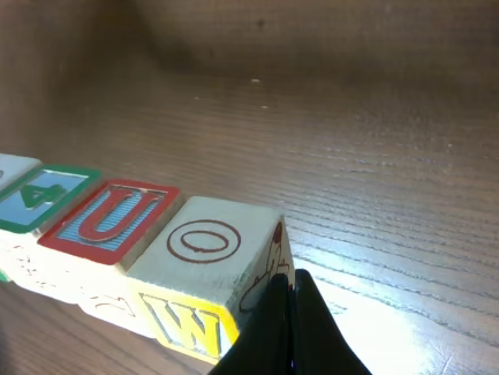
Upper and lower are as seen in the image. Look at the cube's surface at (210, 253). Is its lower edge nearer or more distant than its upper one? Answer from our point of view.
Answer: nearer
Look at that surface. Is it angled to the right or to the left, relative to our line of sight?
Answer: to the left
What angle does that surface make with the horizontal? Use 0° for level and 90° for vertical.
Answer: 59 degrees
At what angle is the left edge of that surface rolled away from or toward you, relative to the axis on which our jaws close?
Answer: away from me by 6 degrees
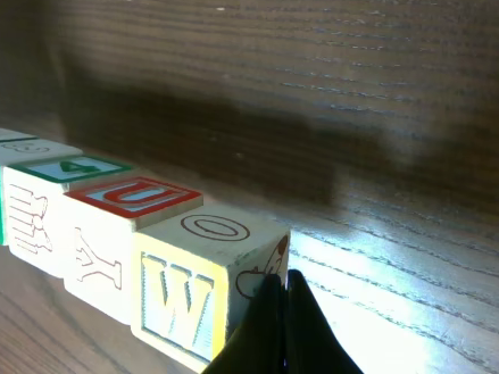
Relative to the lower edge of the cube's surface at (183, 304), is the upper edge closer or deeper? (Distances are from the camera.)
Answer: closer
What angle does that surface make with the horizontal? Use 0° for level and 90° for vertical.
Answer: 1 degree
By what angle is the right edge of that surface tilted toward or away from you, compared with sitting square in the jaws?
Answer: toward me by 25 degrees
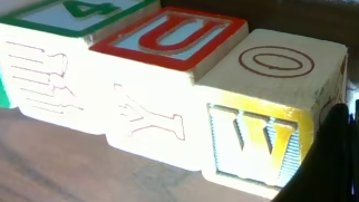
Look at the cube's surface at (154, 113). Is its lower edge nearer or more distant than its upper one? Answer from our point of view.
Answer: more distant
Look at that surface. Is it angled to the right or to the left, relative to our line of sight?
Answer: to the left
